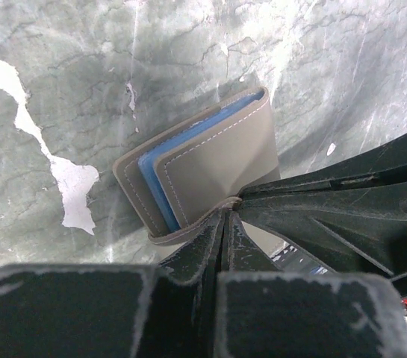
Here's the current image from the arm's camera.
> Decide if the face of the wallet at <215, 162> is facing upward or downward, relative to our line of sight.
Downward
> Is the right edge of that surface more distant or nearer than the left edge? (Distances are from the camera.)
More distant
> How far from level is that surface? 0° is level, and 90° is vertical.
2 deg
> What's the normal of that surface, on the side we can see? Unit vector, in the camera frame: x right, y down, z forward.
x=0.52, y=0.38, z=-0.77
